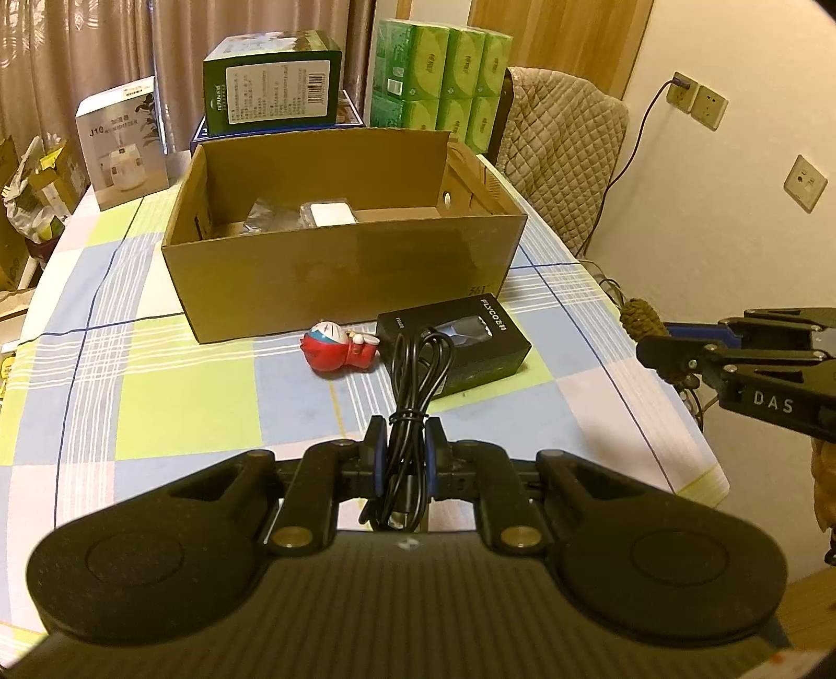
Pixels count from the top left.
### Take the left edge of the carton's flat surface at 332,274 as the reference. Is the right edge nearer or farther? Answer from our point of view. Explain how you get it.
Normal (right, down, forward): (0.29, 0.78, -0.56)
Result: farther

